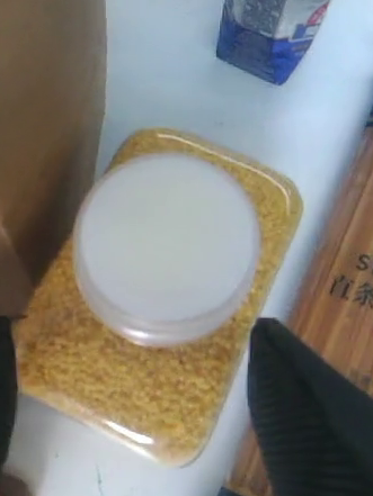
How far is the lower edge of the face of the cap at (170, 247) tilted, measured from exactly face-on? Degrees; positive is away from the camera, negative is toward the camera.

-18

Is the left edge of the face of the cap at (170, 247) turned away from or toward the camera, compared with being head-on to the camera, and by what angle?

toward by 3 degrees

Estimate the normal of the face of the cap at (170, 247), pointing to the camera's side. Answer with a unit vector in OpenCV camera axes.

(0.08, -0.31, -0.95)

